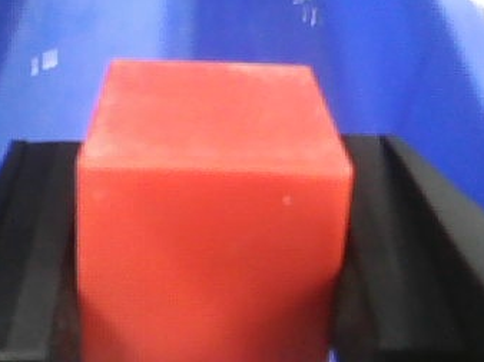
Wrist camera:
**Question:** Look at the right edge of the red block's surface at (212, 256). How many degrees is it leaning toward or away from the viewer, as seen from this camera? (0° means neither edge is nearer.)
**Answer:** Away from the viewer by 5°.

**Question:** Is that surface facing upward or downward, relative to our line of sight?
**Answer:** Downward.

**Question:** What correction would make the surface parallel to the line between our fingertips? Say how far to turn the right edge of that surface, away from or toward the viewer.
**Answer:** Turn it toward the viewer by 3°.

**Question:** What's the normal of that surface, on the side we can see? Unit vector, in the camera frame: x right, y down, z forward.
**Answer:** (0.11, 0.48, -0.87)

